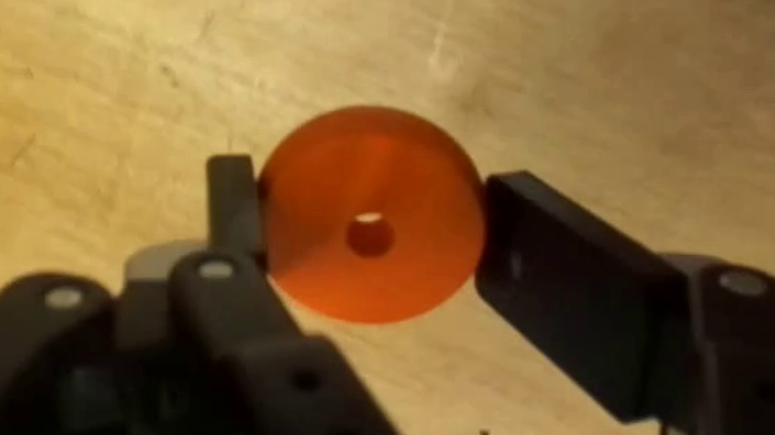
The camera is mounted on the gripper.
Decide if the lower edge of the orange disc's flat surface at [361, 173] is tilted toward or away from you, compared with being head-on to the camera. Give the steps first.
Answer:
Normal (right, down, forward): x=0.10, y=0.39, z=-0.91
Result: away from me
